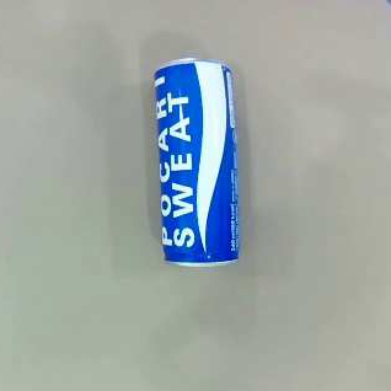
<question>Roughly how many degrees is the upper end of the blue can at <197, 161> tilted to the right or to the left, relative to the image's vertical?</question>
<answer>2° left</answer>
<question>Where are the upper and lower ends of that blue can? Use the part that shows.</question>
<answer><191, 58> and <199, 265></answer>
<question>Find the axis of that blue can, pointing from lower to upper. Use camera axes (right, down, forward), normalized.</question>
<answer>x=-0.01, y=-1.00, z=0.02</answer>
